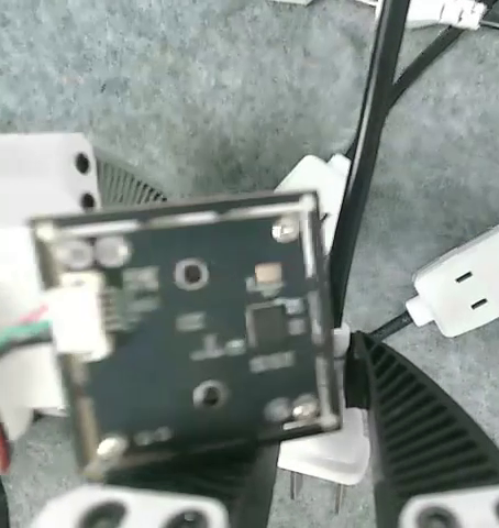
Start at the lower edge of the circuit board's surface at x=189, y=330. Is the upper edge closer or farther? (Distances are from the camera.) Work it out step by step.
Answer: Normal (right, down, forward): (0.05, 0.12, -0.99)
Result: Closer.
